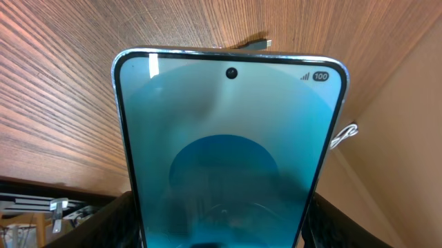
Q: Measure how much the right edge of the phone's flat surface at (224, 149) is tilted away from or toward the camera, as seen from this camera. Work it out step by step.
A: Normal (right, down, forward): [0.00, 0.40, -0.91]
Result: 1 degree away
